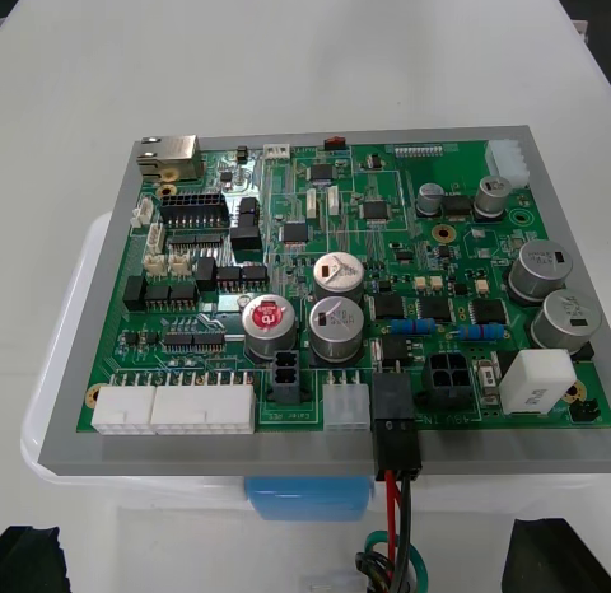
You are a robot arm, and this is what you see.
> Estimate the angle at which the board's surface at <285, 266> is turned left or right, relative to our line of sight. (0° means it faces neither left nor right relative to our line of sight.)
6° left
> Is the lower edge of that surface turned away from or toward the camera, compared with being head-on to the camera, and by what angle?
40° toward the camera
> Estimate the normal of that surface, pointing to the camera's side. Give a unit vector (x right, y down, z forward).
(-0.05, -0.59, -0.81)
